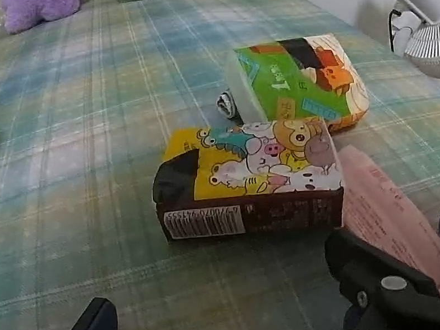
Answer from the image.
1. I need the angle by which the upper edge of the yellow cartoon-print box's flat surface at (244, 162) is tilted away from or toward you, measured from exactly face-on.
away by 42°
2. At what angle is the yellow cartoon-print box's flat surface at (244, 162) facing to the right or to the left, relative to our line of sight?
left by 8°
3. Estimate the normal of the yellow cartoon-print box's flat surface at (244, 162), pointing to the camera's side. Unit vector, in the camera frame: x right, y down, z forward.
(-0.15, -0.67, -0.73)
